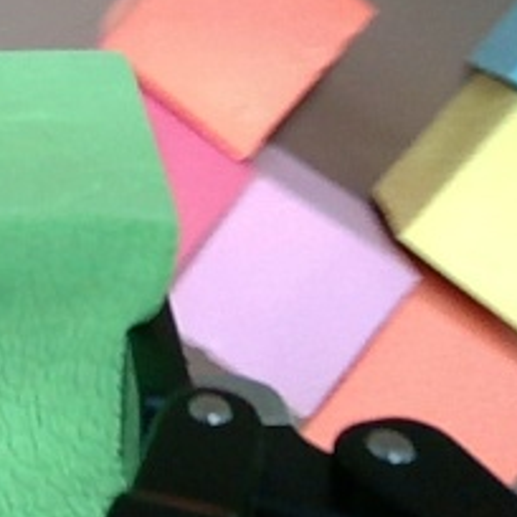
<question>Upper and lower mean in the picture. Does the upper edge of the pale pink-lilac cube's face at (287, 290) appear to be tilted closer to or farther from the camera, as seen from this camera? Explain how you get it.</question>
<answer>Normal (right, down, forward): (0.10, 0.36, -0.93)
Result: closer to the camera</answer>
